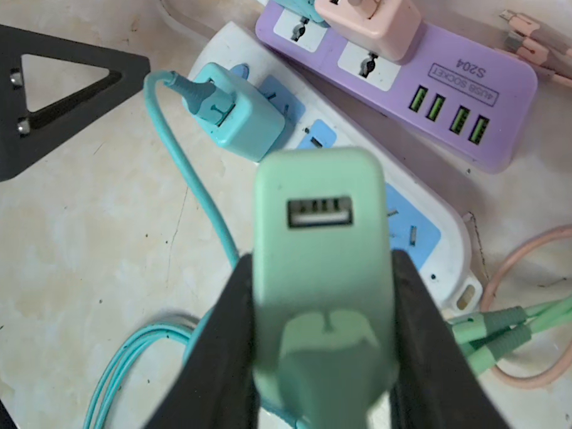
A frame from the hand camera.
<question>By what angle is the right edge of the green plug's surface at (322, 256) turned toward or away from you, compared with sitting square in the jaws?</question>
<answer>1° away from me</answer>
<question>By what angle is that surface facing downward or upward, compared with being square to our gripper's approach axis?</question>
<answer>43° upward</answer>
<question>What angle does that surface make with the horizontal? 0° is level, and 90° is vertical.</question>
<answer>25°</answer>
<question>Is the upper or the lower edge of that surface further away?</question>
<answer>the lower edge</answer>
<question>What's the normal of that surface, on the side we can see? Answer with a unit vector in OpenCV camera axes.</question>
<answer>x=-0.06, y=0.09, z=-0.99</answer>
